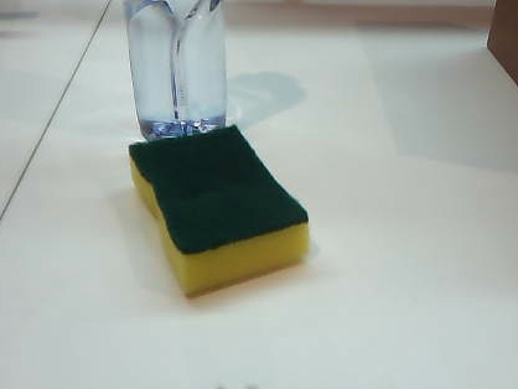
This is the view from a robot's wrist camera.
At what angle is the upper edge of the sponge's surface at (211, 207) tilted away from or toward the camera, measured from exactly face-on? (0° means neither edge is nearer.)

52 degrees away

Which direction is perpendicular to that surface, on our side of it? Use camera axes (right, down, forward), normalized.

(0.01, -0.80, -0.60)

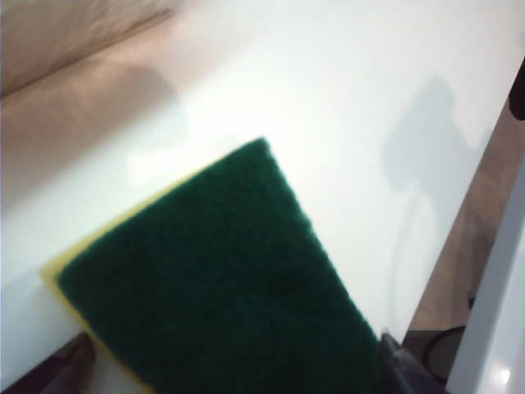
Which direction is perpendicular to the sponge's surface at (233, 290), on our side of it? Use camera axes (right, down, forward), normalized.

(0.48, -0.23, -0.85)

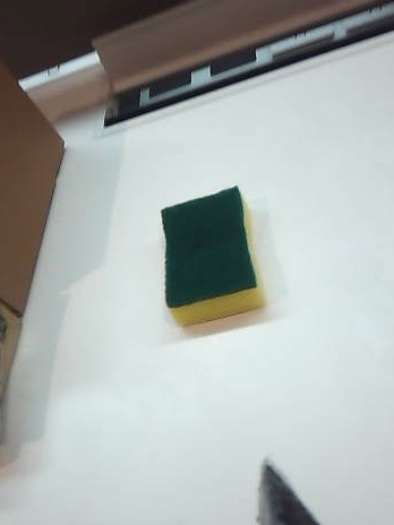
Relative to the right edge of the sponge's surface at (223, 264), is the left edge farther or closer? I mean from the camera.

Farther

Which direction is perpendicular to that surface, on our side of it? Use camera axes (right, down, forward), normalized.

(-0.31, -0.57, -0.76)

